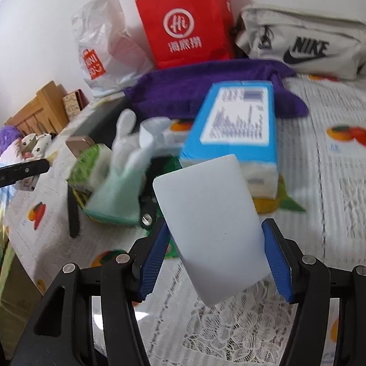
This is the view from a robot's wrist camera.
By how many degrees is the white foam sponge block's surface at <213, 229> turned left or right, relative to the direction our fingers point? right by 9 degrees
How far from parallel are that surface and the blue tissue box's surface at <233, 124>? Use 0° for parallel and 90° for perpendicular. 35 degrees
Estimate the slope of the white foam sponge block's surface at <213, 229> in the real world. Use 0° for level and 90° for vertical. 37 degrees
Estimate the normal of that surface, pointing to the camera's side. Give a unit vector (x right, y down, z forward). [-0.03, -0.11, -0.99]
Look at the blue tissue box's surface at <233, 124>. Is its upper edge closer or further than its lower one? further
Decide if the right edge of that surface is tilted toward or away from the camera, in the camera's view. toward
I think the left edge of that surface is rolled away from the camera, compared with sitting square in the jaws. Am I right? yes
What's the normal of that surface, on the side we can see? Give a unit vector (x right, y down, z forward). [-0.30, -0.58, -0.75]
